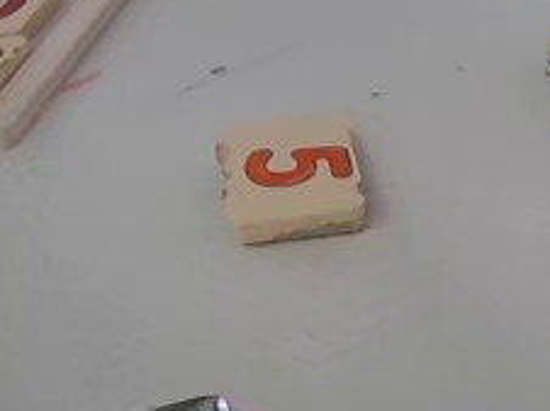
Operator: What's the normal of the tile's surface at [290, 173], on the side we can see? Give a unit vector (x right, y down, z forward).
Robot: [-0.14, -0.78, -0.61]
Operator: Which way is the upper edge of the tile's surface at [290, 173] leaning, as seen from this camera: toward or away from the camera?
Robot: away
